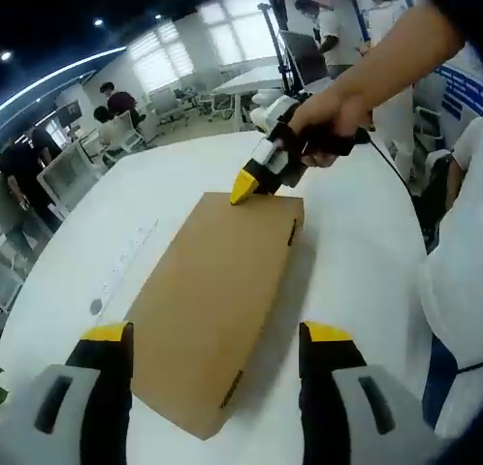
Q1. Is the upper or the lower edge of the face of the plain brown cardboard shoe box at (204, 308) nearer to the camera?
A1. lower

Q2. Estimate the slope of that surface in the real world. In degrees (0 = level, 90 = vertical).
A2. 0 deg

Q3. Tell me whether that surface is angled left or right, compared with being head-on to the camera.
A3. left

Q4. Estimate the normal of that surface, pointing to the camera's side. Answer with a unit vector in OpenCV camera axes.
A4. x=-0.22, y=-0.64, z=-0.74

